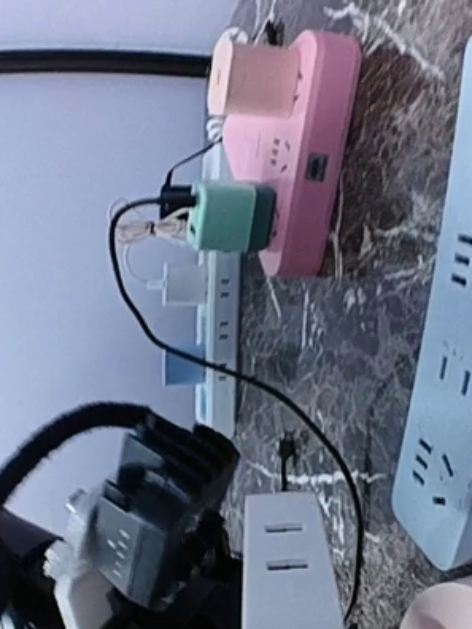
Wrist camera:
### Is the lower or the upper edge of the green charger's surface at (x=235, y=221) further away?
Lower.

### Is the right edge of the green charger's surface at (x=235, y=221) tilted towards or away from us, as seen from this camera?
Away.

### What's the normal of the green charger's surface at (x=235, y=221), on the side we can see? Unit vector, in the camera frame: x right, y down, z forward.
[0.34, 0.40, -0.85]

